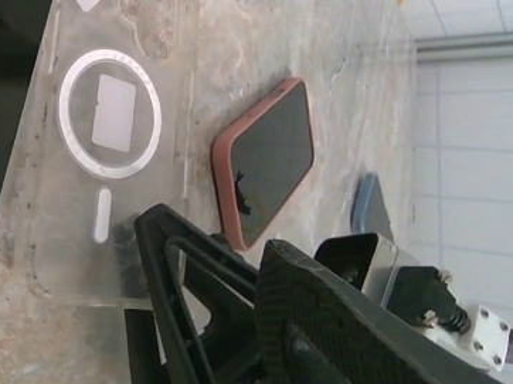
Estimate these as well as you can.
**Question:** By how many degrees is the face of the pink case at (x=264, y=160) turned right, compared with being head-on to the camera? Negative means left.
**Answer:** 69

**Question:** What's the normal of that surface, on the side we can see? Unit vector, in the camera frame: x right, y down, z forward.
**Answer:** (0.93, 0.06, -0.37)

